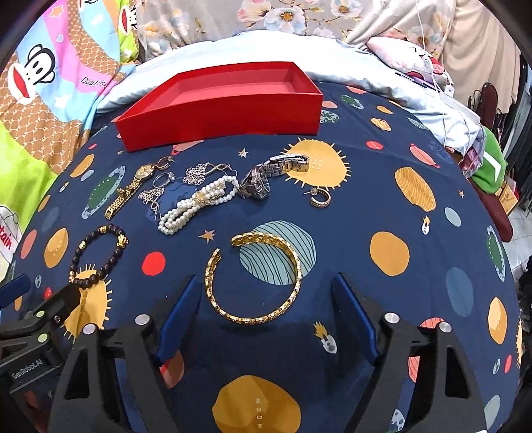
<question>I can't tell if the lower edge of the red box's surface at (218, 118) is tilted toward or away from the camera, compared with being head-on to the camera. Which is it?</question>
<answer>Away.</answer>
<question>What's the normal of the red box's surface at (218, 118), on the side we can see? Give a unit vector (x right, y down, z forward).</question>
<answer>(0.02, 0.80, -0.61)</answer>
